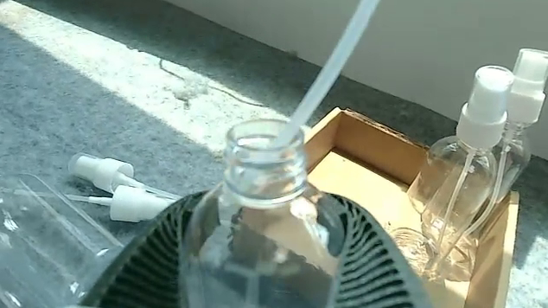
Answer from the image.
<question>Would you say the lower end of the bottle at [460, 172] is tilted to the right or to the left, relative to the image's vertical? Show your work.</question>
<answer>Ends: lower [423, 275]; upper [497, 66]
Result: To the left</answer>
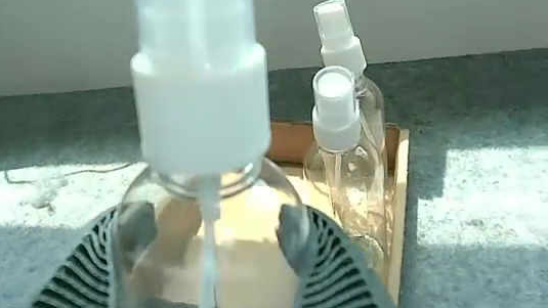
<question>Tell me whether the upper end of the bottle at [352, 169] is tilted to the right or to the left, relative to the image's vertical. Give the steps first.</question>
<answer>Ends: upper [321, 68]; lower [385, 278]
Result: To the left</answer>
